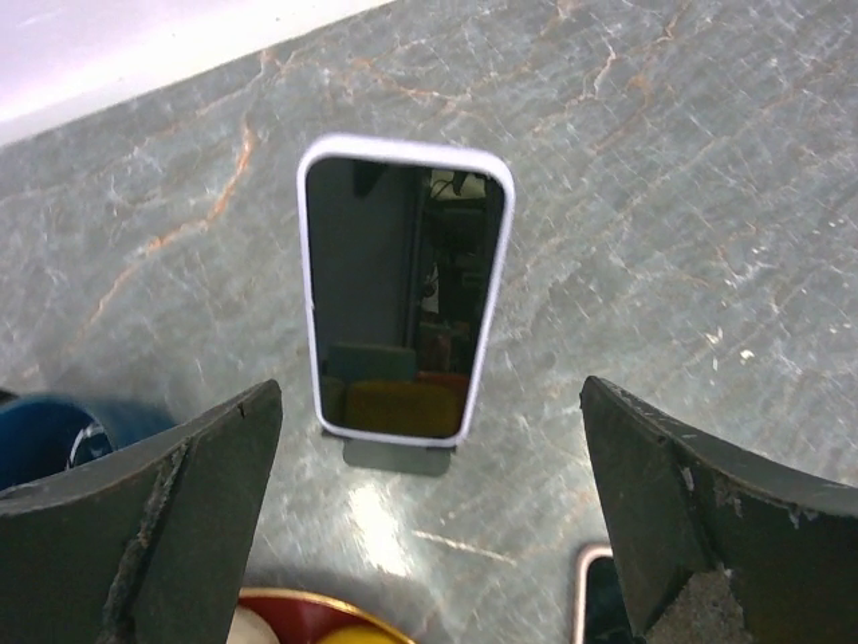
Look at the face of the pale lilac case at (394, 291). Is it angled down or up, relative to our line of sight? Down.
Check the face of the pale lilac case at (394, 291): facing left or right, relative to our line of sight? Left.
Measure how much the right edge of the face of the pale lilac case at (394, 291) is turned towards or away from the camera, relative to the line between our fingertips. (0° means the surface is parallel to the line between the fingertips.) Towards the camera by 5°.
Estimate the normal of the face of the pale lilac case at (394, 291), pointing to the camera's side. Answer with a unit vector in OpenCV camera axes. [-0.09, 0.66, -0.74]
